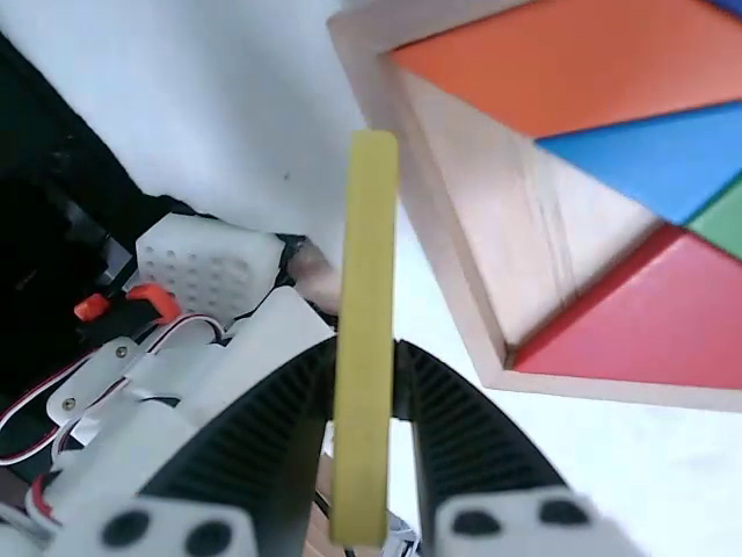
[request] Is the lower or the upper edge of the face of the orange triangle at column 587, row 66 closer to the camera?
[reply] The upper edge.
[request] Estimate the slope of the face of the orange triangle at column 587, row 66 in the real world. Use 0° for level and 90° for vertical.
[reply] 0°.
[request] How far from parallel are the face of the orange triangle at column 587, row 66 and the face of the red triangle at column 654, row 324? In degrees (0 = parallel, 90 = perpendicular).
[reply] 3°.
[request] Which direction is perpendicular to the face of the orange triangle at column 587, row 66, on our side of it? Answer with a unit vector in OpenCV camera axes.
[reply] x=-0.41, y=0.62, z=-0.67
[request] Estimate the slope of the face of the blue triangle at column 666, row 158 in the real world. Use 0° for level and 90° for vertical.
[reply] 2°.
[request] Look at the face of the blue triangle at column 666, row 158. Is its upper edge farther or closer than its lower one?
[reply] Closer.
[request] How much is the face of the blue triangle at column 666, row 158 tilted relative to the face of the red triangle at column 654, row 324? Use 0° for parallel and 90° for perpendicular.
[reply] 2°.
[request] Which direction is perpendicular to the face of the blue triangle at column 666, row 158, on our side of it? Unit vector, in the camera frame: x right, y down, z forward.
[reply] x=-0.40, y=0.60, z=-0.69
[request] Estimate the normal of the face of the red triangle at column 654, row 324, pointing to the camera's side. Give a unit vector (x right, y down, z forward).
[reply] x=-0.37, y=0.62, z=-0.69
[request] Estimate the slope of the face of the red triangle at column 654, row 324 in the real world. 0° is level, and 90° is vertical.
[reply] 3°.
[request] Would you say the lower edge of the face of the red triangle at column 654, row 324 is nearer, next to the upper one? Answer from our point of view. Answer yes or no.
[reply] No.
